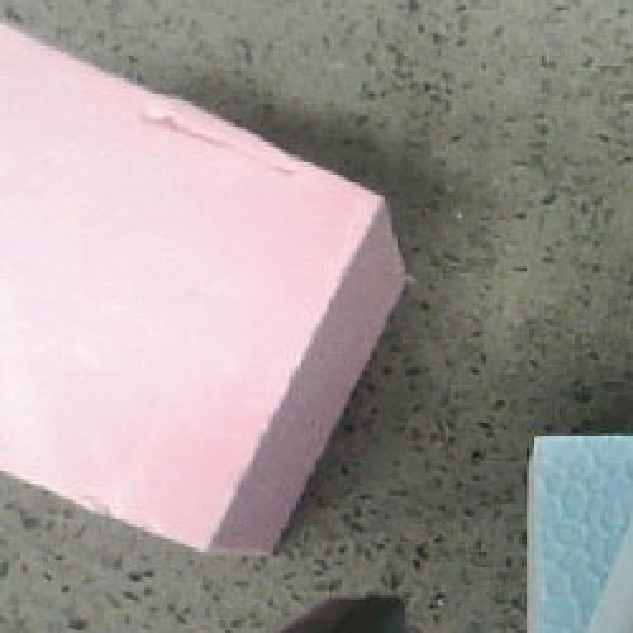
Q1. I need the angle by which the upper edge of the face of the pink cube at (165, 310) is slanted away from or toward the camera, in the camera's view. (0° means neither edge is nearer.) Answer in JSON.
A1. {"direction": "away", "degrees": 12}

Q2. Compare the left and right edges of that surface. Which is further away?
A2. Left

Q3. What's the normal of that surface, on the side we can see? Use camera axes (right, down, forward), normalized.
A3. [-0.13, -0.19, -0.97]

